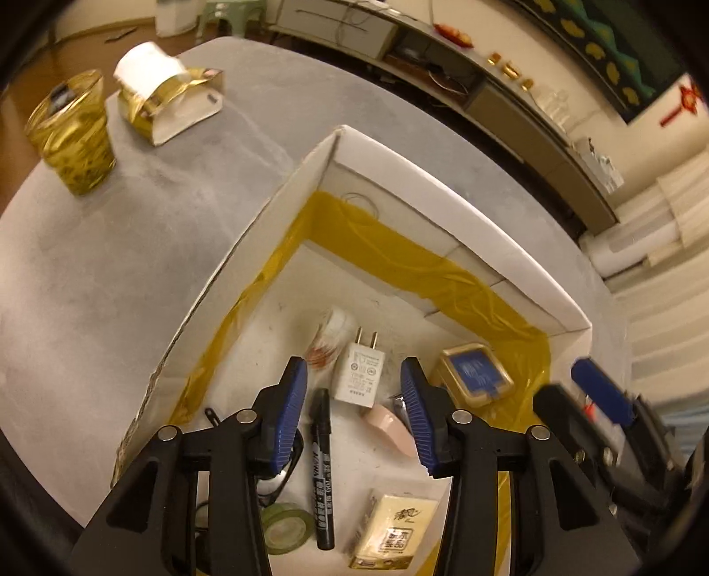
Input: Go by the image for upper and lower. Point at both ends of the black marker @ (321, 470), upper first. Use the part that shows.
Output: (319, 388) and (326, 550)
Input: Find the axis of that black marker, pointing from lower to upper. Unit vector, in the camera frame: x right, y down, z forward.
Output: (-0.03, -0.94, 0.35)
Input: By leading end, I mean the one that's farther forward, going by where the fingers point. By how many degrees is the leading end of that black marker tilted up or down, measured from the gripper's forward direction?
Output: 55 degrees up
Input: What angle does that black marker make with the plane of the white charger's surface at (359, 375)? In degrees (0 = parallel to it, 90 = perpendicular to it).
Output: 2 degrees
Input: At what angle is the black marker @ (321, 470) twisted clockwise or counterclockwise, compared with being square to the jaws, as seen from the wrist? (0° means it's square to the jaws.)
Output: 2 degrees counterclockwise
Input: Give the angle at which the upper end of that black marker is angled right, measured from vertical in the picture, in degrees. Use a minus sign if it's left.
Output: -3
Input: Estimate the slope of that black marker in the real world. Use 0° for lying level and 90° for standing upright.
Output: 0 degrees
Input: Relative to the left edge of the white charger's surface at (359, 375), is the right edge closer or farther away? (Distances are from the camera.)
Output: Farther away
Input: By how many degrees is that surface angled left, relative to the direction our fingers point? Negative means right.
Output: -19
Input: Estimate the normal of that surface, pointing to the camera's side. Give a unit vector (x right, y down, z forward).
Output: (0.30, -0.31, -0.90)
